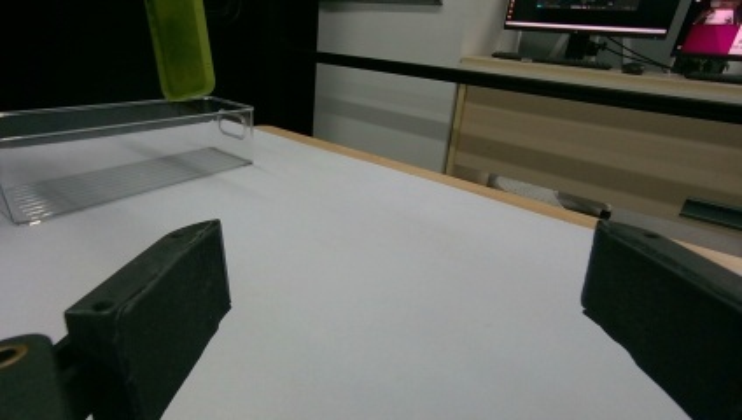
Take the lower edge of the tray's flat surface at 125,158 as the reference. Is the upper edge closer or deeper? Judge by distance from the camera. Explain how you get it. Normal (right, down, forward): x=0.82, y=0.36, z=-0.45
Result: closer
